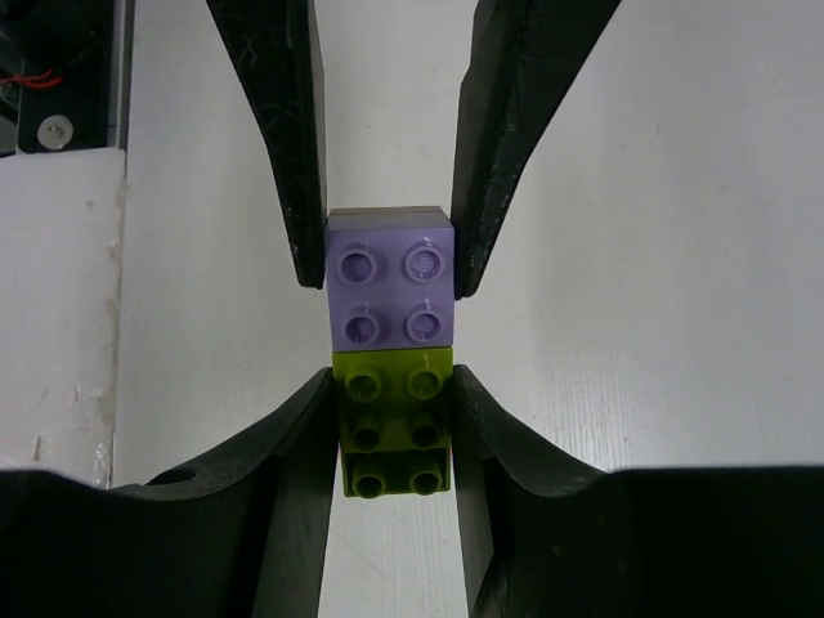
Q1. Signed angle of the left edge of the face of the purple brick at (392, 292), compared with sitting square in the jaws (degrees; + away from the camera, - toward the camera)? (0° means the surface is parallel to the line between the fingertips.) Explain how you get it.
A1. Normal (right, down, forward): x=0.08, y=0.33, z=-0.94
Line between the fingertips: x=1.00, y=-0.01, z=-0.01
Result: -5

